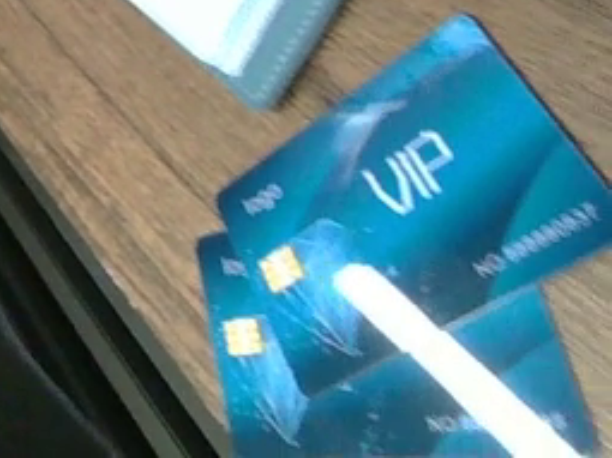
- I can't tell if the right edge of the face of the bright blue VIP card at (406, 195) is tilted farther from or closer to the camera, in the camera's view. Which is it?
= Closer to the camera.
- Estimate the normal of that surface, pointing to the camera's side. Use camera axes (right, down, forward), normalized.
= (-0.60, -0.06, -0.80)
